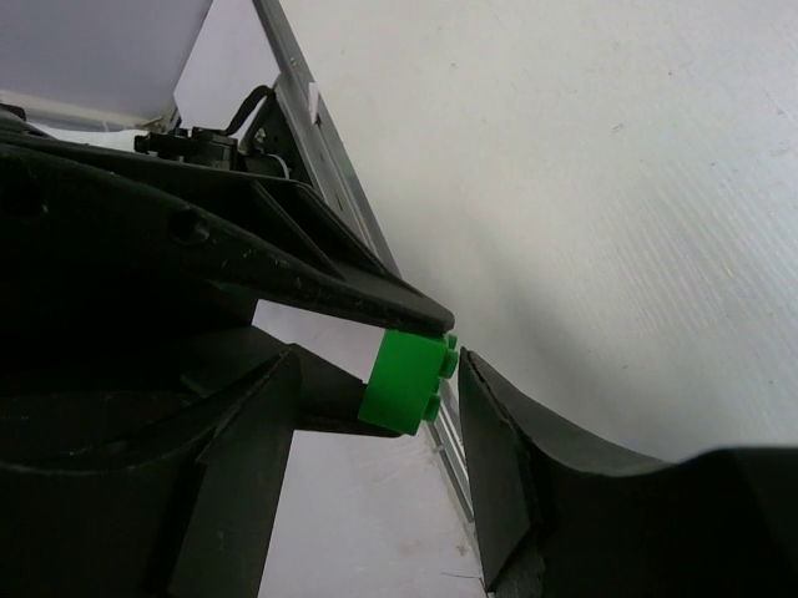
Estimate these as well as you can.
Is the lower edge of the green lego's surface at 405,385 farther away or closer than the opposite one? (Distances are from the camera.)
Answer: farther away
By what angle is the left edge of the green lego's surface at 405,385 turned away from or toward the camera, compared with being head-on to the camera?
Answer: 5 degrees away from the camera
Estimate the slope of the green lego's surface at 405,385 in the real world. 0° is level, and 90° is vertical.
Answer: 39 degrees
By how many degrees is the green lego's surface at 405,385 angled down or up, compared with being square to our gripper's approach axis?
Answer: 38 degrees up
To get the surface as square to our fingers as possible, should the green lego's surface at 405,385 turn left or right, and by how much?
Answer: turn it 6 degrees right
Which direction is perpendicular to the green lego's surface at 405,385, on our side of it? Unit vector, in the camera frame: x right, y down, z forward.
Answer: x=-0.09, y=0.20, z=-0.98
